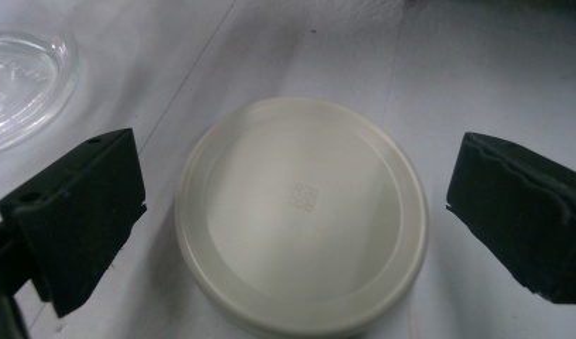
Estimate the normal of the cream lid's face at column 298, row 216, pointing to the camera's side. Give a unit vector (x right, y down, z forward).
(0.10, -0.47, -0.88)

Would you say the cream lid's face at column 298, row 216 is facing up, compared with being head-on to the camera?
yes

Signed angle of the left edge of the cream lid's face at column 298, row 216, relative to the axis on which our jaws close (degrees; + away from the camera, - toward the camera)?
-4

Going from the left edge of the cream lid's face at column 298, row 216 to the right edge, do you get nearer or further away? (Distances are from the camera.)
further away

